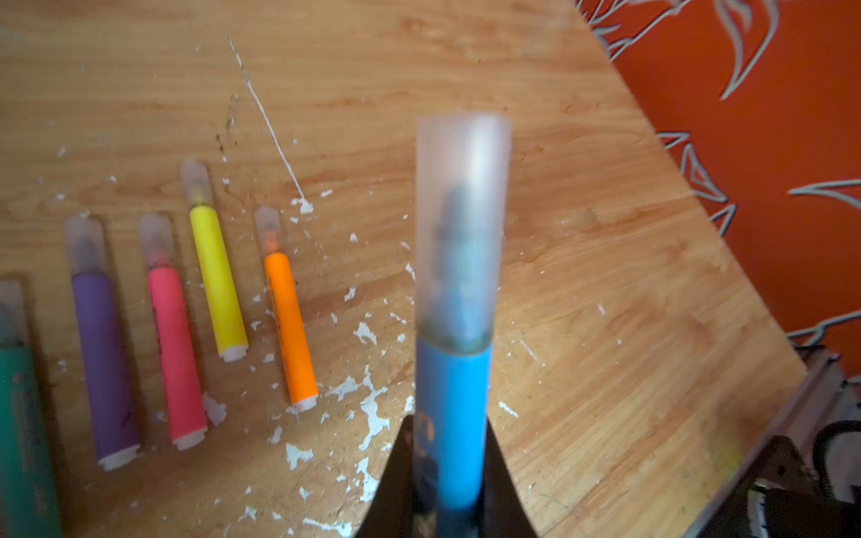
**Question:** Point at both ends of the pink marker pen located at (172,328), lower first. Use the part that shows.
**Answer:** (193,446) and (151,213)

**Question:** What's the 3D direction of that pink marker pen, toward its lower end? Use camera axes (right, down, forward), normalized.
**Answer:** x=0.38, y=0.90, z=-0.21

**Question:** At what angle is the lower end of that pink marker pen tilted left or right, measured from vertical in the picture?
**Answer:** 10° right.

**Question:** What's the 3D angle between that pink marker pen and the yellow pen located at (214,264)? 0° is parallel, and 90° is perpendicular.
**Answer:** 1°.

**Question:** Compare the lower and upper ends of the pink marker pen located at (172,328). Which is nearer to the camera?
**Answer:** Lower.

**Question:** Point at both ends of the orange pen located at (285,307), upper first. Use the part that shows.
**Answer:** (264,205) and (307,409)

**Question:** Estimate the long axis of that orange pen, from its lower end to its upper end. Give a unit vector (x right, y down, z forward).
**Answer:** x=-0.35, y=-0.90, z=0.27

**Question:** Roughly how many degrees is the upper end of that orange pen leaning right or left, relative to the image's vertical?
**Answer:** 12° left.

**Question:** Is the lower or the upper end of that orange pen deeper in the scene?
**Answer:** Upper.

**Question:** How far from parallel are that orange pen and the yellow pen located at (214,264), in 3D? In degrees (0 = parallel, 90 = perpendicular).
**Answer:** 4°.

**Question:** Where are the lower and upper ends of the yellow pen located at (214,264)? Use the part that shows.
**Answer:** (236,360) and (190,161)

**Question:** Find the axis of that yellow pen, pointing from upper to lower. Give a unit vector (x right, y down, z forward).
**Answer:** x=0.38, y=0.90, z=-0.20

